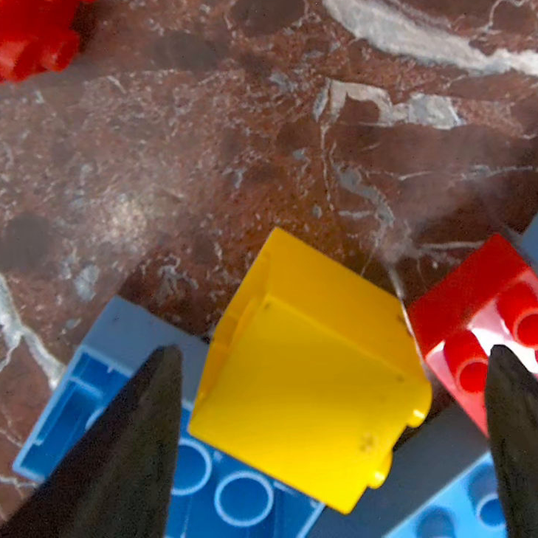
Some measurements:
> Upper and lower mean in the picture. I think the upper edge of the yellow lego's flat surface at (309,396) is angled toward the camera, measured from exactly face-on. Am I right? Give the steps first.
Normal (right, down, forward): [-0.06, 0.39, -0.92]
Result: Yes.
